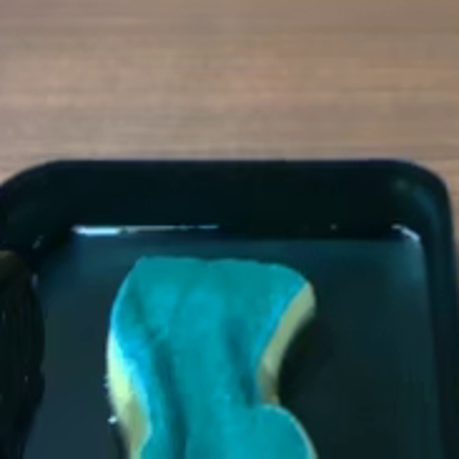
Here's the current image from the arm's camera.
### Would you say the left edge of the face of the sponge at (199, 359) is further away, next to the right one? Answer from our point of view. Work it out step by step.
Normal (right, down, forward): (-0.12, -0.69, -0.71)
Result: Yes.

